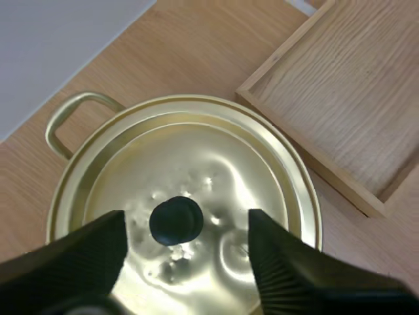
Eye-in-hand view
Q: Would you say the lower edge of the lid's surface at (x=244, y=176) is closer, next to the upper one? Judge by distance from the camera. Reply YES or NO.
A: YES
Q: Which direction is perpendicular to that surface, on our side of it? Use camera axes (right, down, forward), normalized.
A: x=-0.07, y=-0.23, z=-0.97
